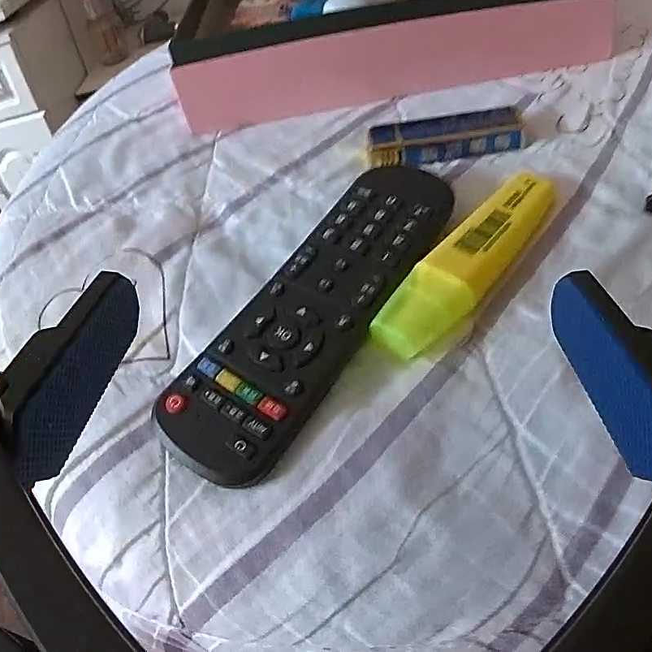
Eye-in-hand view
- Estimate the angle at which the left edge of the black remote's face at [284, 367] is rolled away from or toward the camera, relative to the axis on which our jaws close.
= Away from the camera by 5°
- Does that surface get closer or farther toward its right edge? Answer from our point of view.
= Closer
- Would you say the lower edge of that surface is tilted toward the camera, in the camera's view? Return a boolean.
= True
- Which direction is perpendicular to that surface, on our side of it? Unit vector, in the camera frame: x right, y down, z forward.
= [-0.10, -0.52, -0.85]
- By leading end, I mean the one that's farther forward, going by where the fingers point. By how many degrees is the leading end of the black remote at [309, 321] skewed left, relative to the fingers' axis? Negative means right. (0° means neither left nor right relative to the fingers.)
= -35
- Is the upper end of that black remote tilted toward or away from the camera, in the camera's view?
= Away from the camera
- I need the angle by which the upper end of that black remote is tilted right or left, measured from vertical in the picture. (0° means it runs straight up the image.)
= Right by 38°
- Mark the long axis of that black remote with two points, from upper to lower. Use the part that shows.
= [424, 166] and [187, 467]
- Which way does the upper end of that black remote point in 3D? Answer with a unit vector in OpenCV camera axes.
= [0.55, -0.74, 0.39]
